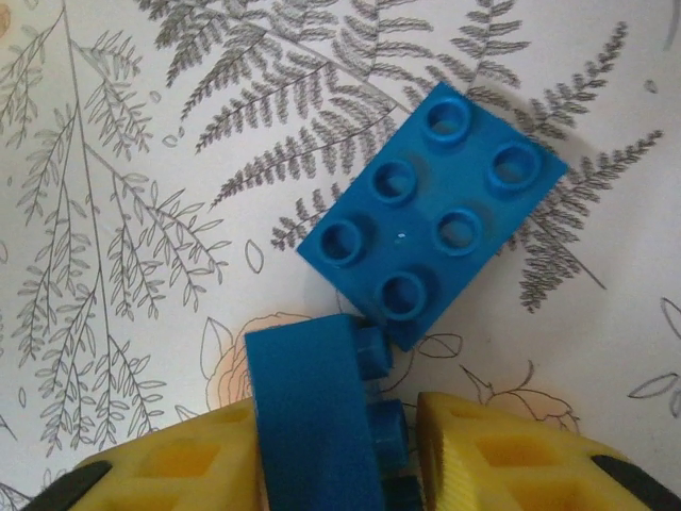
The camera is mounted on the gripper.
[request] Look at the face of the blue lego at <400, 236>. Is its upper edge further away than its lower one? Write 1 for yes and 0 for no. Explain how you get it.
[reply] Normal (right, down, forward): (-0.24, -0.15, -0.96)
Result: 1
